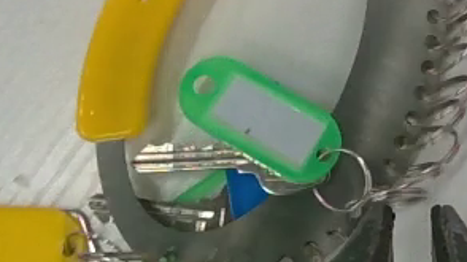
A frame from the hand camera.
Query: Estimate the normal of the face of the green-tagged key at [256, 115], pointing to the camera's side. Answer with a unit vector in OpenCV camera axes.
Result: (-0.21, -0.27, -0.94)
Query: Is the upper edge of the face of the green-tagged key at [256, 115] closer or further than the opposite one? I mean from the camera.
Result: Further
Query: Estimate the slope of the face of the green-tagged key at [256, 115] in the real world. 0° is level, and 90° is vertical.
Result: 9°
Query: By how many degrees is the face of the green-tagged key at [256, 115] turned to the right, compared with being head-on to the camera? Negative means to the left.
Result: -11
